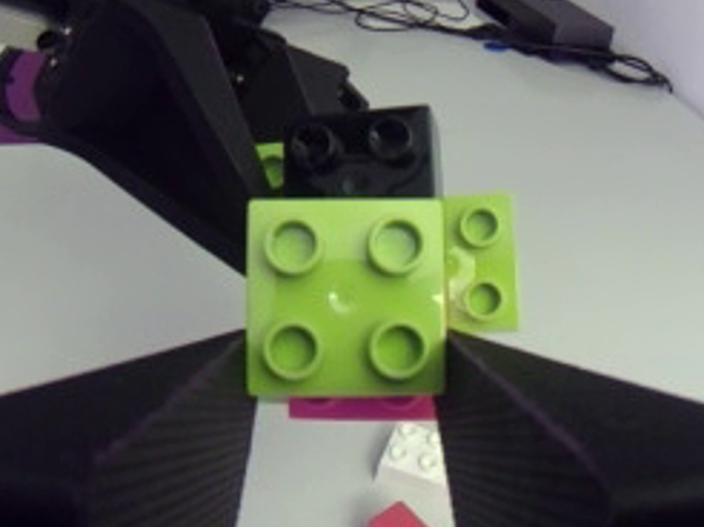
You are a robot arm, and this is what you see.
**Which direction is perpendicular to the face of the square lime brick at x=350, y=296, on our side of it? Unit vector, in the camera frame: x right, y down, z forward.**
x=0.00, y=-0.11, z=-0.99

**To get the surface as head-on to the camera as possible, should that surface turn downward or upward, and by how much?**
turn it 4° downward

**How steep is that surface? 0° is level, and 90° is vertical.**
44°

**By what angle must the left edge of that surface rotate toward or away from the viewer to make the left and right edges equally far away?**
0°

